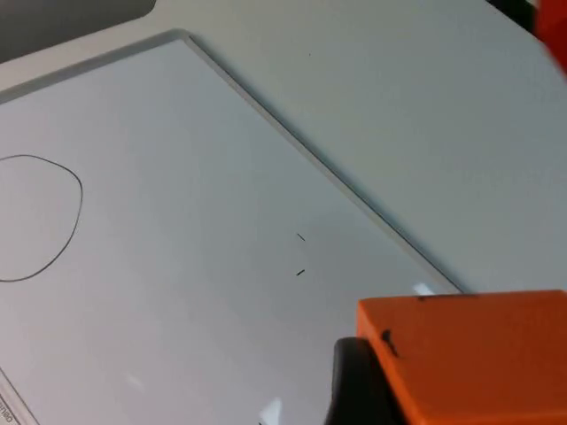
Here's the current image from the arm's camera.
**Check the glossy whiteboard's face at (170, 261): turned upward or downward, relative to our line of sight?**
Upward.

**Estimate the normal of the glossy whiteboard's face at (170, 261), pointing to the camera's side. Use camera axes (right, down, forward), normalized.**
[0.20, -0.58, -0.79]

